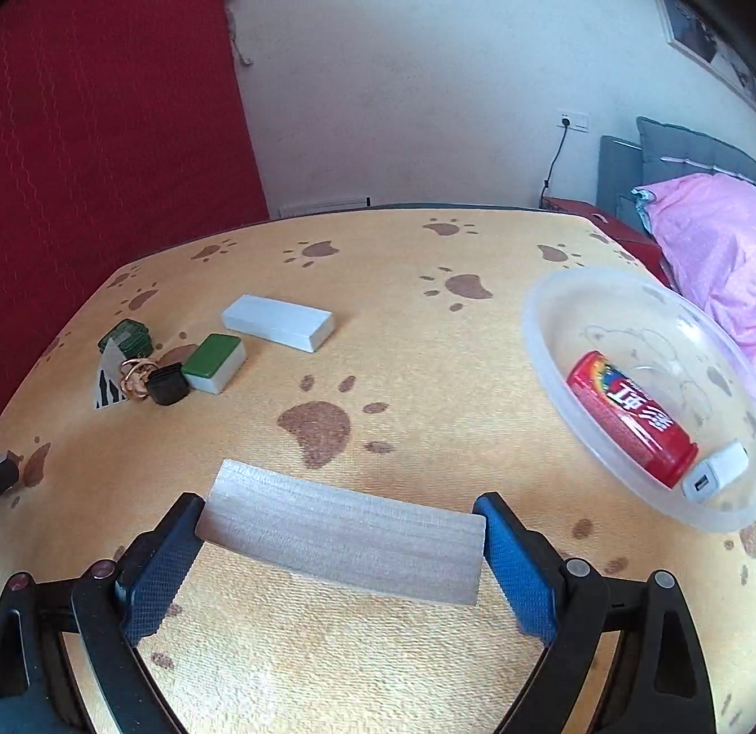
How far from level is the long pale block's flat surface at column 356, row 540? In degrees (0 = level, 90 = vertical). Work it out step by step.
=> Normal (right, down, forward): [0.03, -0.58, -0.81]
Up: [-0.06, -0.73, -0.68]
Result: 13°
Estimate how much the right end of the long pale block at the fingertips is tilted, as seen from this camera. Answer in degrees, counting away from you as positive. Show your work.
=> Ends: right column 484, row 564; left column 205, row 497
Axis, left to right (right, down, forward): [0.98, 0.17, -0.10]
Result: -6
